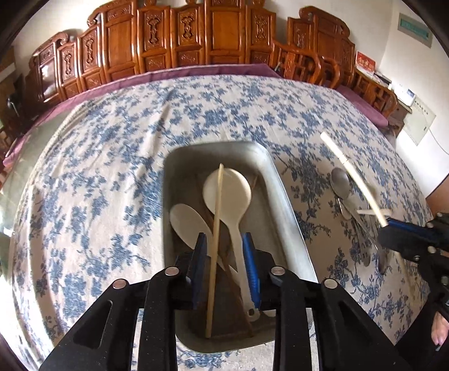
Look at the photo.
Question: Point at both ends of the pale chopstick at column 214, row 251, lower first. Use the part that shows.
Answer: column 208, row 338 and column 221, row 163

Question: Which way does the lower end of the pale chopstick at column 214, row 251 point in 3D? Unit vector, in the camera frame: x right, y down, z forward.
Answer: (-0.06, 0.87, -0.49)

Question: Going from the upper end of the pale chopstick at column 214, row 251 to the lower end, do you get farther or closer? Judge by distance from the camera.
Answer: closer

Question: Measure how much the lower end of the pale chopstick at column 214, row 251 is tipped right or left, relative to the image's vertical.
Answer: left by 4 deg

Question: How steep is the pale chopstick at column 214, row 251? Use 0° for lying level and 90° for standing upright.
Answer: 7 deg

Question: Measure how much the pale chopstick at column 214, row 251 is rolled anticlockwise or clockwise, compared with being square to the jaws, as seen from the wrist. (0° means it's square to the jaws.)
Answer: clockwise by 5 deg

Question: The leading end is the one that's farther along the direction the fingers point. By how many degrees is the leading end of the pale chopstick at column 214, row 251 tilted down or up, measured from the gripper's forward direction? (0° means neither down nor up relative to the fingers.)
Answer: up by 48 deg

